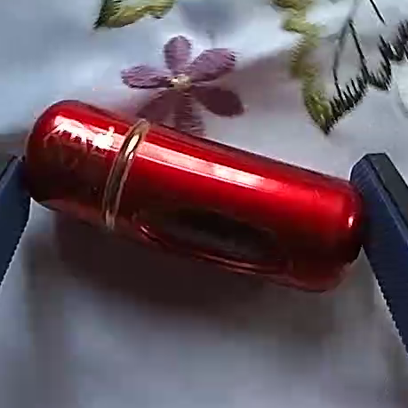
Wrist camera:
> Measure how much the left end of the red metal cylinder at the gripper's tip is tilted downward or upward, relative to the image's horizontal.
Up by 17 degrees
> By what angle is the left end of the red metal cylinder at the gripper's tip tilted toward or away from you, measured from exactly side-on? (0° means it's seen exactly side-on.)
Away by 4 degrees
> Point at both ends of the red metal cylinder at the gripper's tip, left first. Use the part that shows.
[26, 142] and [360, 245]
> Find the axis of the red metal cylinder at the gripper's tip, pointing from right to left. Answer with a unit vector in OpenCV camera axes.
x=-0.95, y=-0.30, z=0.04
